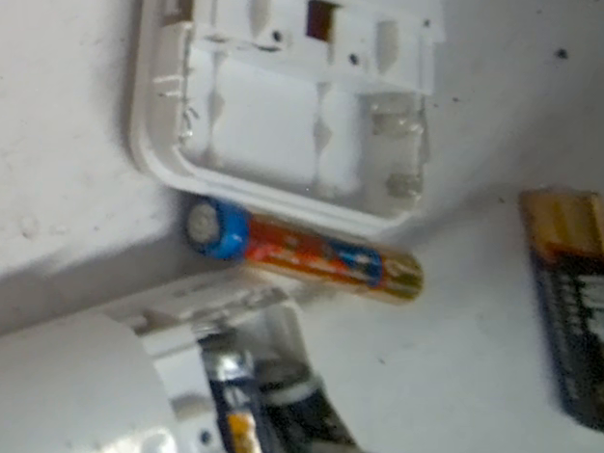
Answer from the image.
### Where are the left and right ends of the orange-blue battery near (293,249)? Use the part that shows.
(185,219) and (423,286)

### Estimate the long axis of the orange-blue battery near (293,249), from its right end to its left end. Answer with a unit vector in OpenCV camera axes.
[-0.68, -0.17, -0.71]

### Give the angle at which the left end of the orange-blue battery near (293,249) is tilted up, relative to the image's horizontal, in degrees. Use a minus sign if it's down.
16

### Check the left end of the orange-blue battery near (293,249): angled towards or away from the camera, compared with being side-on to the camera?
towards

